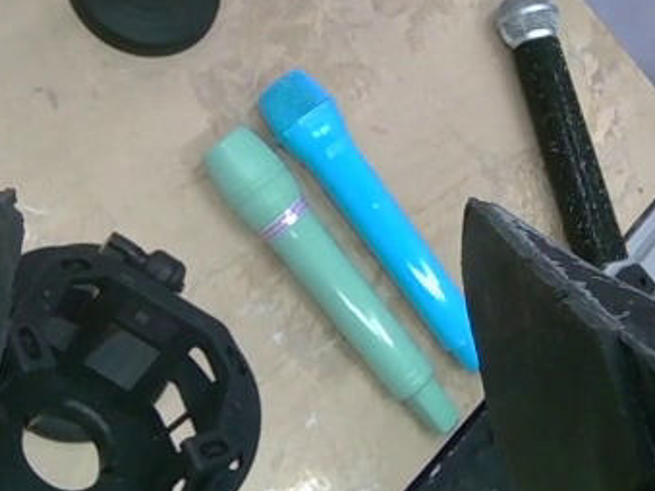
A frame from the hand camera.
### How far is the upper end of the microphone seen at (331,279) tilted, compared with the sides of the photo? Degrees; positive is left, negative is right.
38

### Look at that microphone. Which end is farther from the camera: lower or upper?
The lower end

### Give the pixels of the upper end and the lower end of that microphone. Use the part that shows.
(223,140) and (449,430)

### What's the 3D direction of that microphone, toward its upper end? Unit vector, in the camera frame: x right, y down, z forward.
x=-0.61, y=-0.77, z=-0.16

